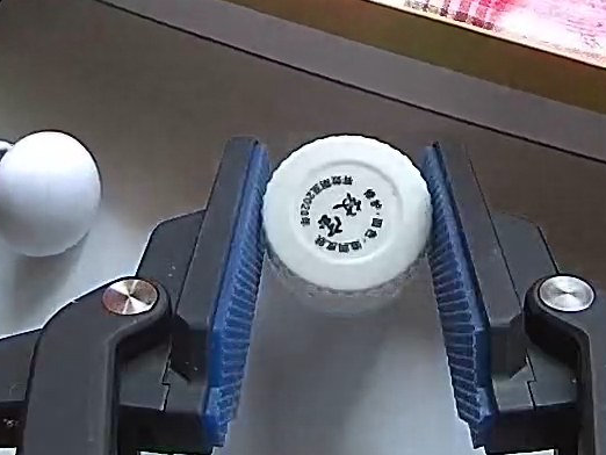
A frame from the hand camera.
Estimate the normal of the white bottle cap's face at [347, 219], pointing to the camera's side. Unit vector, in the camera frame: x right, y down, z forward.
[-0.07, -0.23, -0.97]
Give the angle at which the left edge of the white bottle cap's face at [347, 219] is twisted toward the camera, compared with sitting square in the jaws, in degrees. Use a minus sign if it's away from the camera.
-2
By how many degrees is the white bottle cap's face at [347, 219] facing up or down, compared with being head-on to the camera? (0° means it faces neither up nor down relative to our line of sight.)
14 deg up
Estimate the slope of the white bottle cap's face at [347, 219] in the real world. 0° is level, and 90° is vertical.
4 deg
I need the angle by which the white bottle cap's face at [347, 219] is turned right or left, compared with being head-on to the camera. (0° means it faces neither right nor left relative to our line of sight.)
0 deg
